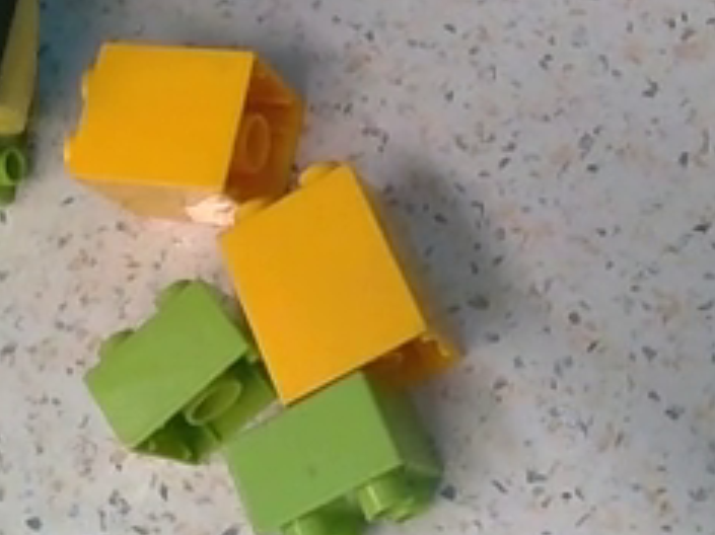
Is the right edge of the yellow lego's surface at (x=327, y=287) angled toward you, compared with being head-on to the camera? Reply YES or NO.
YES
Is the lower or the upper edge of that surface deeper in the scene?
Upper
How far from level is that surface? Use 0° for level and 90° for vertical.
1°
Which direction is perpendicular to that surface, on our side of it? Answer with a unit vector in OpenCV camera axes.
[-0.30, -0.24, -0.92]
